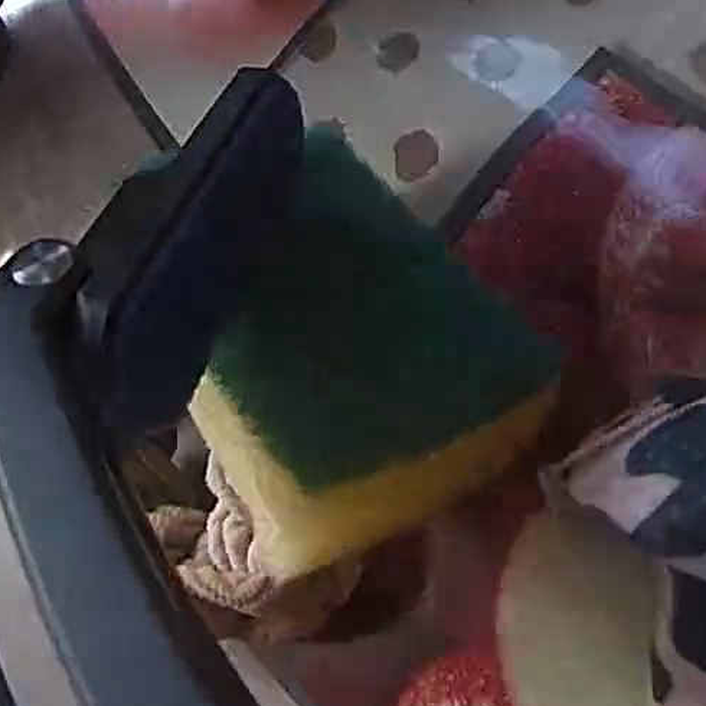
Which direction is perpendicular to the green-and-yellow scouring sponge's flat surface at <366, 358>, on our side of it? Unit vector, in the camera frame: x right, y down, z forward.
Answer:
x=-0.14, y=-0.29, z=-0.95
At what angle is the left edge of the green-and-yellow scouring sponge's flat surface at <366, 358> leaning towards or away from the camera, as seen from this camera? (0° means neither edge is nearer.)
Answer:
Away by 7°.
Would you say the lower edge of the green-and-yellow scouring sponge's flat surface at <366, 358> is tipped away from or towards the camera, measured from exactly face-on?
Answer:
Towards.
